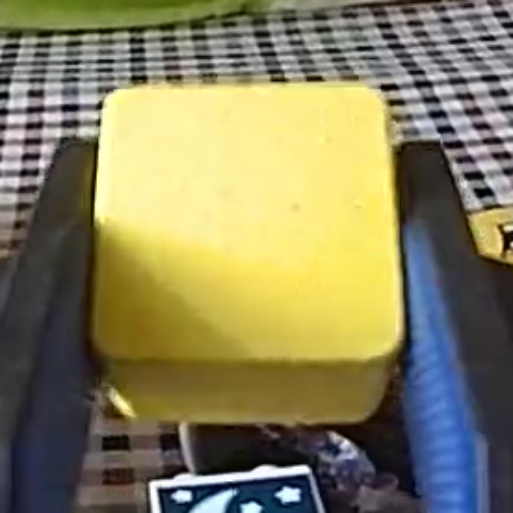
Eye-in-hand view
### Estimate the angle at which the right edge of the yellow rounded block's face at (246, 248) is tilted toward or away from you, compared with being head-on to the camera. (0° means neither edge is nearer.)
toward me by 2°

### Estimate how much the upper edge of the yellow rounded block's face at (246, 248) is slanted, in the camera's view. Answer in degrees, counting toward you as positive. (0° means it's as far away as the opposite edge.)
-16

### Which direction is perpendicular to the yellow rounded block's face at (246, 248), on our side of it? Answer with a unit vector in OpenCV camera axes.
(-0.02, -0.27, -0.96)

